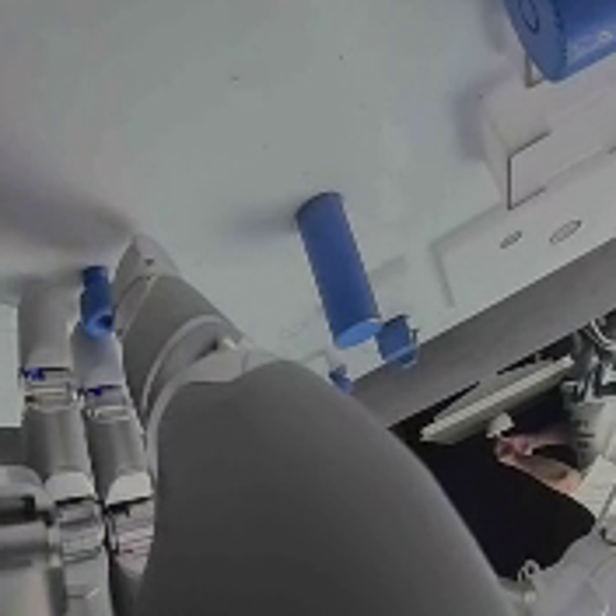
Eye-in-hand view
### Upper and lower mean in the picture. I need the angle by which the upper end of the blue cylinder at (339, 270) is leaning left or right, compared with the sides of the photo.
Left by 19°.

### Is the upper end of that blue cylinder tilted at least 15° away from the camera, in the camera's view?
Yes.

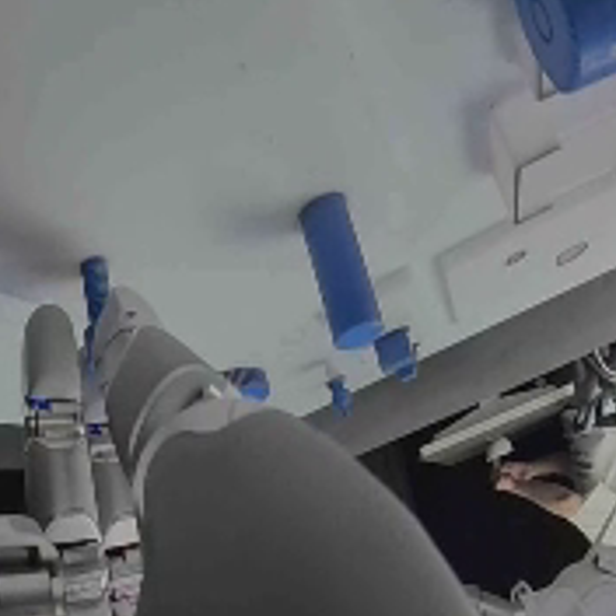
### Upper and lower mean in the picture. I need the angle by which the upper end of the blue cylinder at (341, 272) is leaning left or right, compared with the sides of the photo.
Left by 16°.

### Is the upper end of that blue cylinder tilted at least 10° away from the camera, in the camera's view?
Yes.

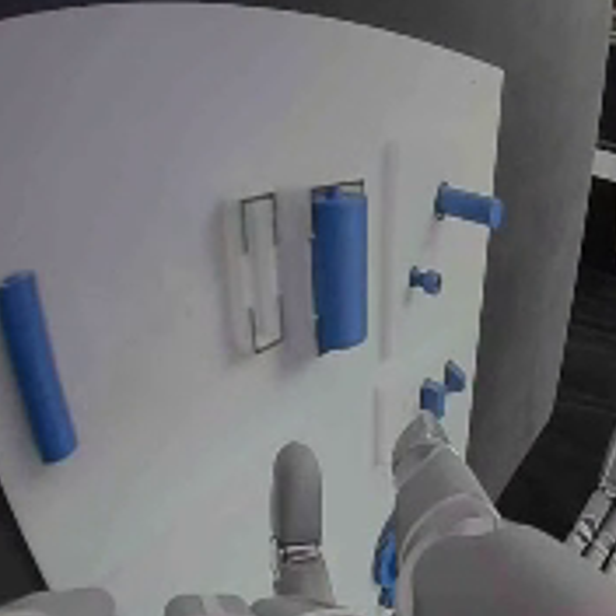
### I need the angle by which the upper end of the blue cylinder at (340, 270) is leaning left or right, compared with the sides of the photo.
Left by 2°.

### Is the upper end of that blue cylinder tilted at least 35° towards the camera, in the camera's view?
No.

